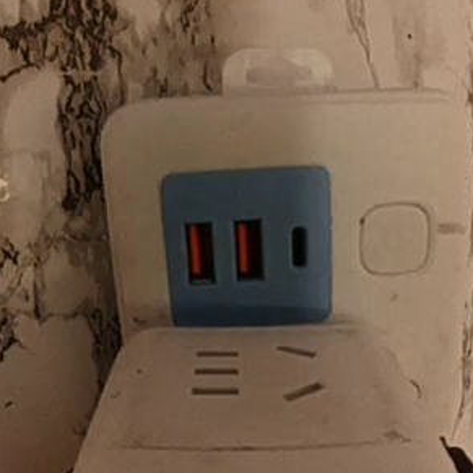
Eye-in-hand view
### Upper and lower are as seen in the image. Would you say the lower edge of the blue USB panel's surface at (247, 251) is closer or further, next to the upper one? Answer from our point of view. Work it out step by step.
Normal (right, down, forward): [-0.02, 0.24, -0.97]
Result: further

